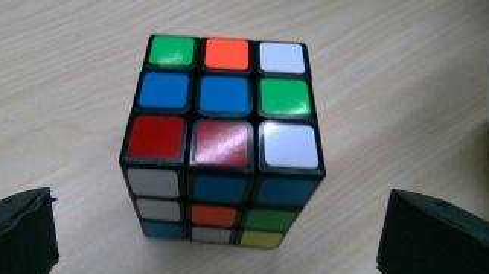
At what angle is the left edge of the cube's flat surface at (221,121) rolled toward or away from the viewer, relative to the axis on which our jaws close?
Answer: Away by 1°.
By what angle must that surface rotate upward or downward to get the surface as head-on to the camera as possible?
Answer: Turn it down by 40°.
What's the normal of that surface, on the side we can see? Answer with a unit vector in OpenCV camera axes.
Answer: (0.13, -0.61, -0.79)
